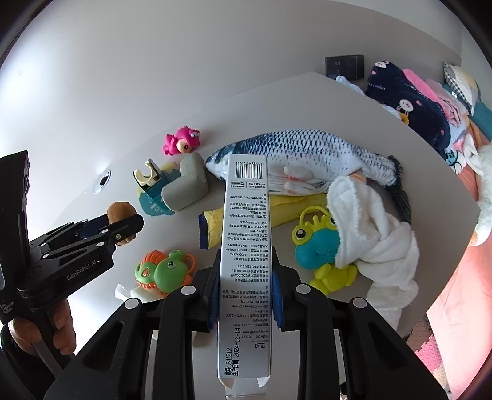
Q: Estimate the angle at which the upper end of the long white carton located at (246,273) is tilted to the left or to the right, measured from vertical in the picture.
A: Right by 1 deg.
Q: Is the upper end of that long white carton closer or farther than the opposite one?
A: Farther.
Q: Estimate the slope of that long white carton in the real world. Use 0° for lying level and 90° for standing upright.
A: 4 deg.
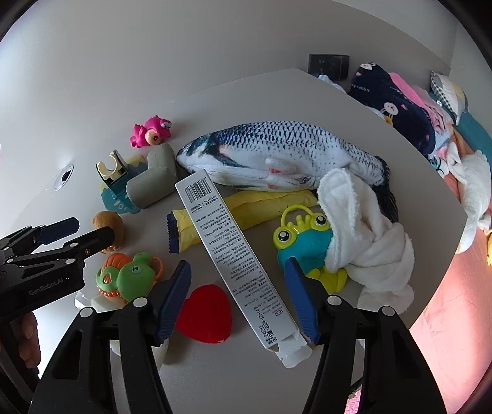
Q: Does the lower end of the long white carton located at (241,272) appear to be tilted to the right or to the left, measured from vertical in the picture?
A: Right.
